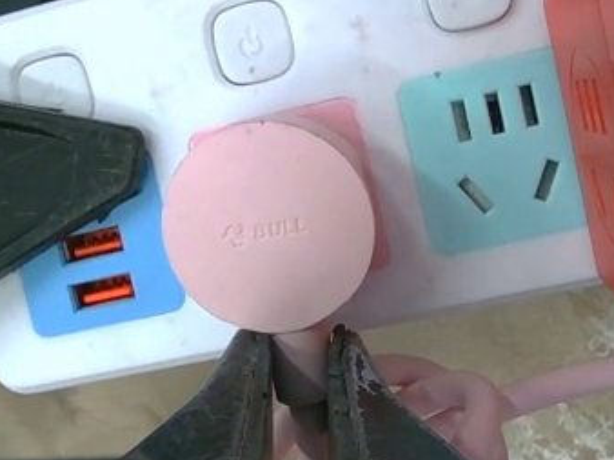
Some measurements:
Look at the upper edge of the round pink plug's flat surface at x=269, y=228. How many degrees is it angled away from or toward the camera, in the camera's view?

8° toward

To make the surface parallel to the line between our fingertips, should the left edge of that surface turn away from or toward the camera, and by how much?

Turn it 10° toward the camera

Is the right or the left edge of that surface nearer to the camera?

Right

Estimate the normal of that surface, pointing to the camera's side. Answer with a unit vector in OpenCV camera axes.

[-0.18, 0.13, -0.98]

